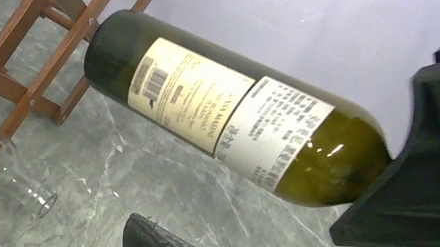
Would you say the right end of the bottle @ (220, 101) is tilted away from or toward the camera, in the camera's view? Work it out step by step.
Ends: right (369, 185); left (96, 32)
Axis, left to right (right, down, forward): (0.81, 0.53, -0.25)
Result: toward
